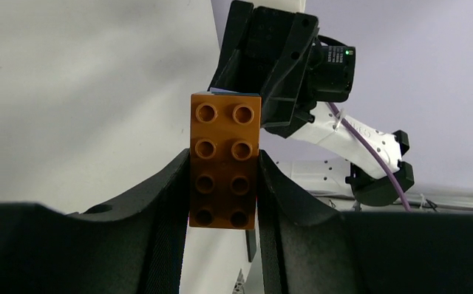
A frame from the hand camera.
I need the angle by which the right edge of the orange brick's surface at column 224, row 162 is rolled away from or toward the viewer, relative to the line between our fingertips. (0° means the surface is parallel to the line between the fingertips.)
Away by 1 deg
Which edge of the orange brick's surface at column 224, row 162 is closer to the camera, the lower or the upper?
Upper
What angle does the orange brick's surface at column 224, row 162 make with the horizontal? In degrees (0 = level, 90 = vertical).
69 deg
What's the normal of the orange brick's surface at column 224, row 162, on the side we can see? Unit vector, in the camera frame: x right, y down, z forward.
[0.01, 0.18, -0.98]
